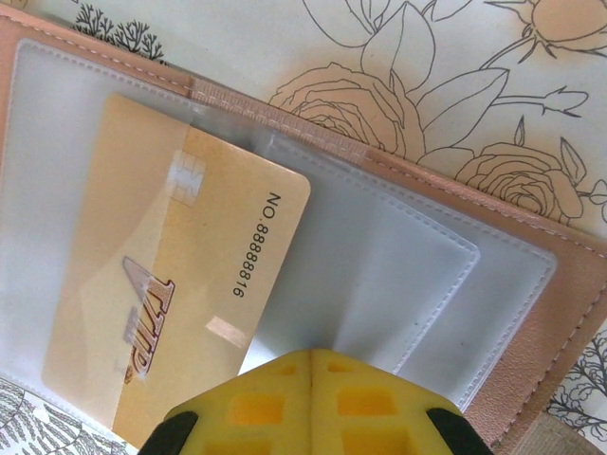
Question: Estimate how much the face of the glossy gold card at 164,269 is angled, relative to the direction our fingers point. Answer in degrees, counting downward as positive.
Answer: -18

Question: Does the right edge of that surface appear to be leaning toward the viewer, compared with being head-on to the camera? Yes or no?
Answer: yes

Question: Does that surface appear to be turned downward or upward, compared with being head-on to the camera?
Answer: downward

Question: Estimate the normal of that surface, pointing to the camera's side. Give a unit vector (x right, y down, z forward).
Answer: x=-0.33, y=0.13, z=-0.93

